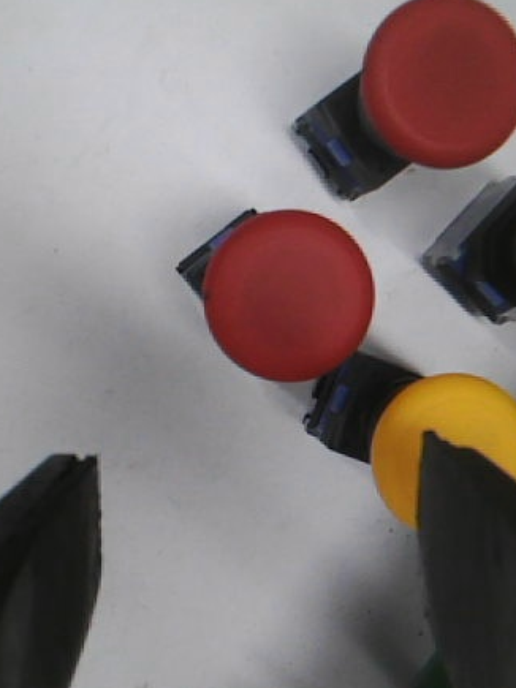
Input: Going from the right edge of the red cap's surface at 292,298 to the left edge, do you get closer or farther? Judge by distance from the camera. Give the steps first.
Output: Normal (right, down, forward): [0.13, 0.09, -0.99]
Result: Closer.
